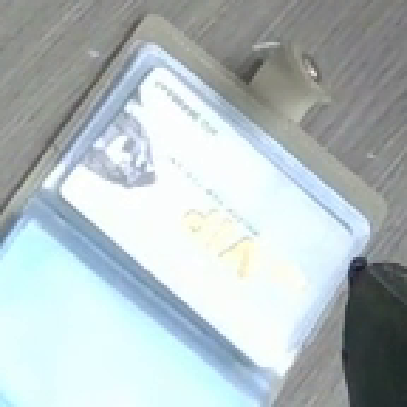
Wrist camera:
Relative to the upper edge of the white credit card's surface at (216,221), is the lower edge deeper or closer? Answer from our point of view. Closer.
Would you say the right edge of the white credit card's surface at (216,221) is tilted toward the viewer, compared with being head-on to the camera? No.
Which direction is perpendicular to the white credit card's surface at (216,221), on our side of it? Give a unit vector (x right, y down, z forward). x=0.41, y=-0.16, z=-0.90
